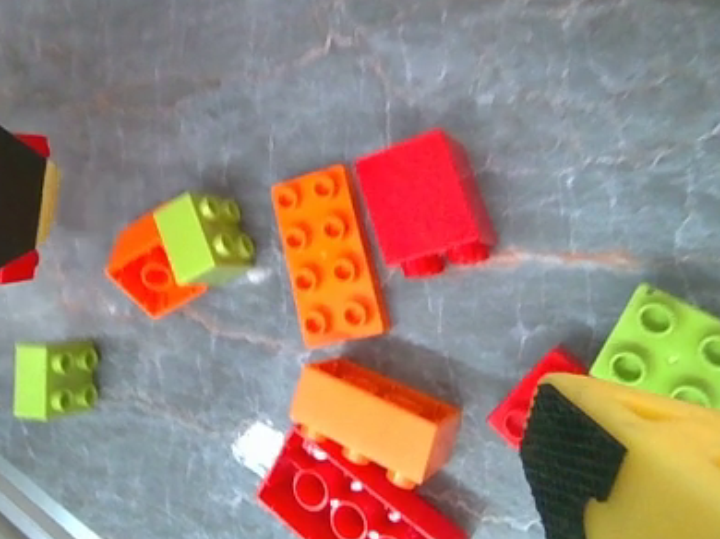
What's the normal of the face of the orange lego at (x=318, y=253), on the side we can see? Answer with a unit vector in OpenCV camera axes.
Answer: [-0.33, -0.01, -0.94]
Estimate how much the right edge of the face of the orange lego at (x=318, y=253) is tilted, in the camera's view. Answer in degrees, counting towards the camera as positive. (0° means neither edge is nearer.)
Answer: 22
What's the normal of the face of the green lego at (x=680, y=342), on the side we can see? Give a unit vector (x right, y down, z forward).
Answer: [-0.36, -0.02, -0.93]
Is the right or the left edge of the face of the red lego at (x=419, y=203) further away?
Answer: The left edge
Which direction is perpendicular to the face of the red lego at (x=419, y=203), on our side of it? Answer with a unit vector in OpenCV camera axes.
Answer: [-0.36, -0.01, -0.93]
